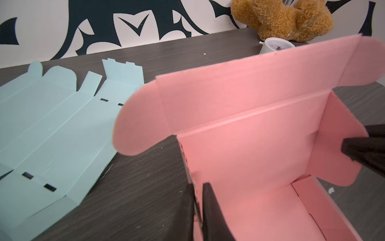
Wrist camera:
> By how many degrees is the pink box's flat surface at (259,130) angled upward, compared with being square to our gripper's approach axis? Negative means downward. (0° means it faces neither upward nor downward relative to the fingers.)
-5
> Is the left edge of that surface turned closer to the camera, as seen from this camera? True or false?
True
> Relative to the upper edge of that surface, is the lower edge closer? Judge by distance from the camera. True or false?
False
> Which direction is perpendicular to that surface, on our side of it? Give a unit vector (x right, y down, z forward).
(0.24, 0.54, -0.81)
